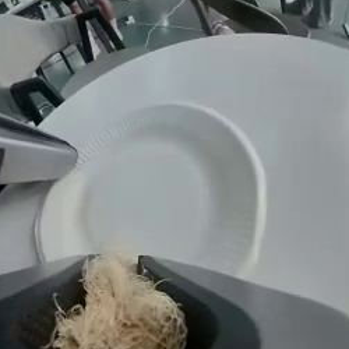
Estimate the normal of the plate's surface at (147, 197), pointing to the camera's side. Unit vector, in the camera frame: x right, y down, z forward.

(-0.14, -0.46, -0.88)

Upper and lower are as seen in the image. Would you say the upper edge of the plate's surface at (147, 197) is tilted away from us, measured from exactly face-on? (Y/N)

Y

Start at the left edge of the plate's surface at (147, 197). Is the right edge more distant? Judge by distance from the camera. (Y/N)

N

